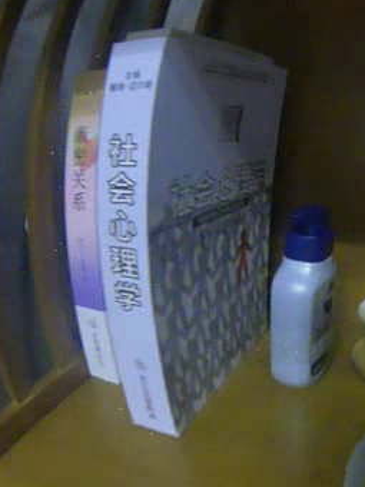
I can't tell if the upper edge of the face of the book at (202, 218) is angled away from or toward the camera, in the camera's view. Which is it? toward
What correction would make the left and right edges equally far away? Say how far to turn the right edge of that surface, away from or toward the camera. turn it 60° toward the camera
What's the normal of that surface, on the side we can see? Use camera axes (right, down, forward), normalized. (0.85, 0.12, -0.52)
